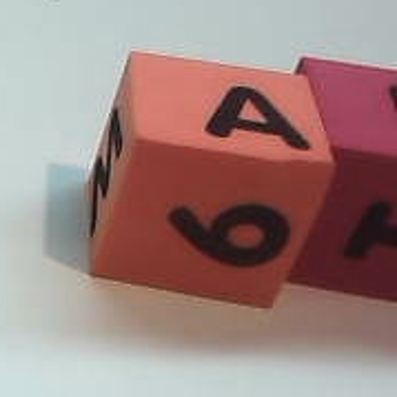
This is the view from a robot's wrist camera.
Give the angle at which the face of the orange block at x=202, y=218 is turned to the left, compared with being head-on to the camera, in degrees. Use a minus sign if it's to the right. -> -7
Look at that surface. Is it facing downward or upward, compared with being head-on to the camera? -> Downward
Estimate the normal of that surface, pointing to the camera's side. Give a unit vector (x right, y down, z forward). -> (0.10, 0.56, -0.82)
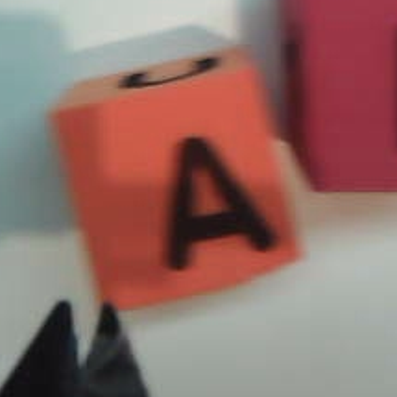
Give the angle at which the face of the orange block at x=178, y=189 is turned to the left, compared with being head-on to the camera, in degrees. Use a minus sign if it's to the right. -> 1
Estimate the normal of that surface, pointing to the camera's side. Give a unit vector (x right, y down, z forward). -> (0.00, 0.28, -0.96)
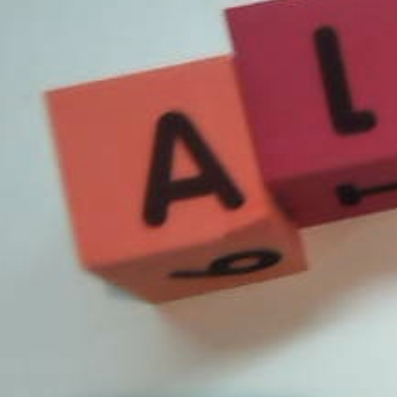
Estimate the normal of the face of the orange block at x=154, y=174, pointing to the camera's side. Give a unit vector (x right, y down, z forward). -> (-0.28, -0.27, -0.92)
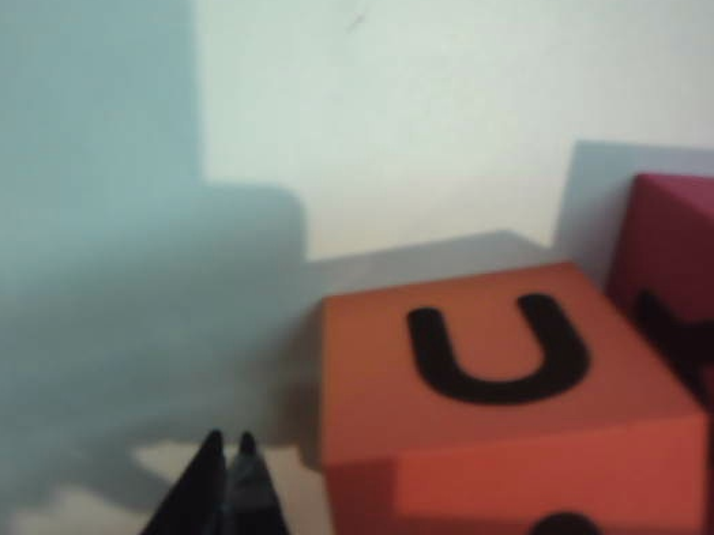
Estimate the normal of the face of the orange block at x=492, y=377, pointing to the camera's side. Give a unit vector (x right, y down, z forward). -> (-0.17, -0.92, -0.36)
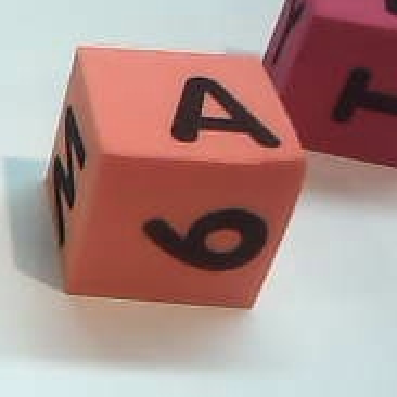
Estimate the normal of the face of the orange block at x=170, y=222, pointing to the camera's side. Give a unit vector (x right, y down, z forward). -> (0.21, 0.64, -0.74)
